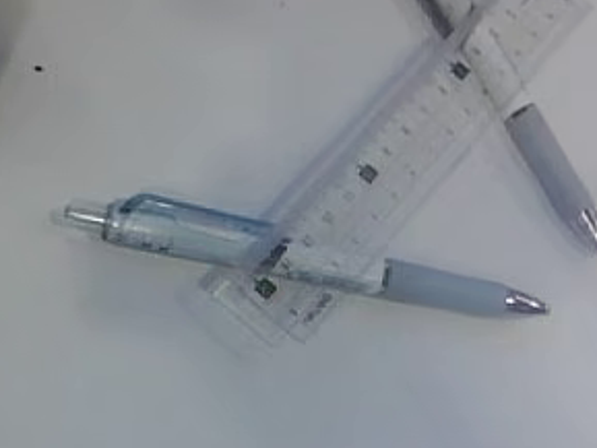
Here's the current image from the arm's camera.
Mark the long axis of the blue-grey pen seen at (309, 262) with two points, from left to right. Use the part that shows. (62, 204) and (546, 318)
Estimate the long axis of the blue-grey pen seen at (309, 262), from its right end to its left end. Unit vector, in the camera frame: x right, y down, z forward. (-0.97, -0.23, -0.08)
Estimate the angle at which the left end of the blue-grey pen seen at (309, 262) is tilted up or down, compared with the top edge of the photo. up by 13°
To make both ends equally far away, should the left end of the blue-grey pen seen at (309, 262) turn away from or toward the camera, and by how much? turn it away from the camera by 6°
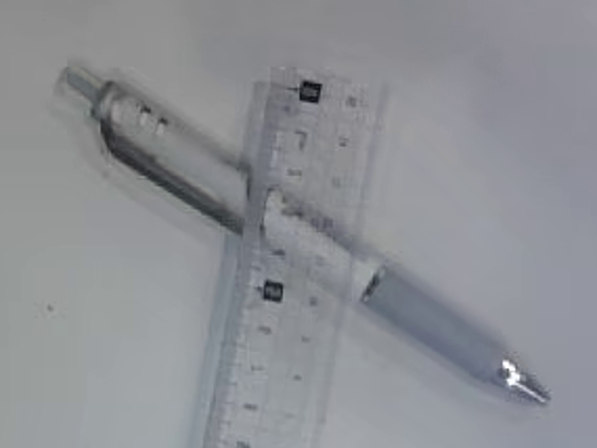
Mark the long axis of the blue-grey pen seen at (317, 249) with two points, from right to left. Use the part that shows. (549, 397) and (58, 82)
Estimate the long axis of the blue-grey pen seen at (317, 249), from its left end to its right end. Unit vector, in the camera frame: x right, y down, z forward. (0.84, 0.52, -0.18)
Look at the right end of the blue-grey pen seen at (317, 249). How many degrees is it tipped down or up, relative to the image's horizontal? down by 33°
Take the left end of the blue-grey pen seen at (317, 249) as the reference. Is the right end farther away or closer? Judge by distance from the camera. closer
